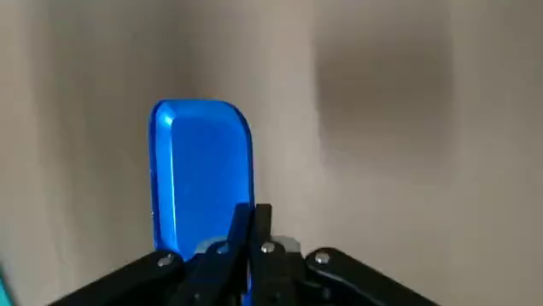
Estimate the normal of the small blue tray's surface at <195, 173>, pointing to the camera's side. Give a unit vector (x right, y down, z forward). (-0.12, 0.20, -0.97)
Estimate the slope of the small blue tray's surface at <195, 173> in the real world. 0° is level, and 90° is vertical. 23 degrees
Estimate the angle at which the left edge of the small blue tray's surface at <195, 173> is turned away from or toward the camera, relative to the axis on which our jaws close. away from the camera by 6 degrees
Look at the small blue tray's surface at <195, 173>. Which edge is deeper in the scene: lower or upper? the lower edge
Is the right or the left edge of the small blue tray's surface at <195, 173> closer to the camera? the right edge
